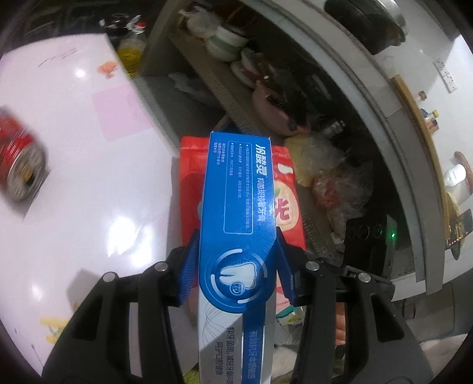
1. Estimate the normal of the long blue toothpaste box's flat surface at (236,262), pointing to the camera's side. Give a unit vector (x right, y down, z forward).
[0.15, -0.36, -0.92]
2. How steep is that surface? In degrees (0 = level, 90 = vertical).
27 degrees
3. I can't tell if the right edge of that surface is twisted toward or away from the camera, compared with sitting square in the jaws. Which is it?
away
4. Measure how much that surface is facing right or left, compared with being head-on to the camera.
8 degrees right
